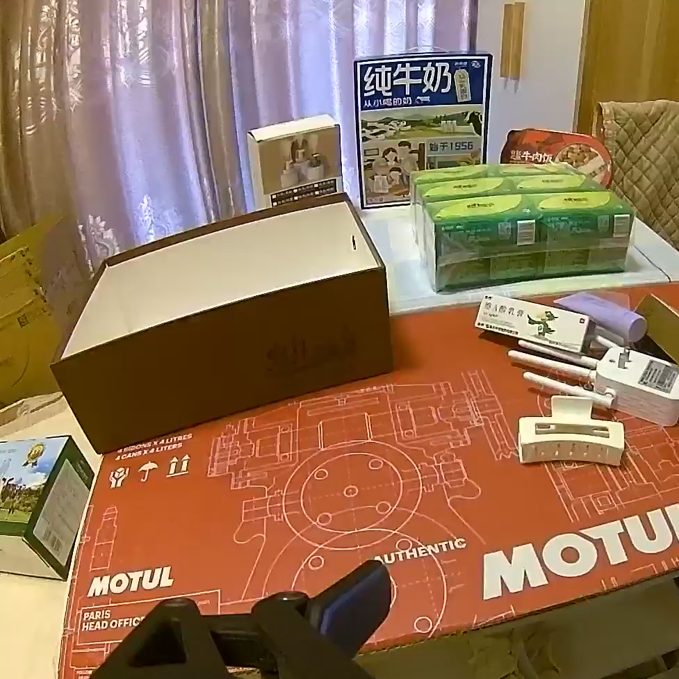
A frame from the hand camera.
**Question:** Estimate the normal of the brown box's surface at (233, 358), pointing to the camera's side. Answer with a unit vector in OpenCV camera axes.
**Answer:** [0.16, 0.52, -0.84]

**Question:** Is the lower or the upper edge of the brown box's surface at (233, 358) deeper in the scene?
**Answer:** the lower edge

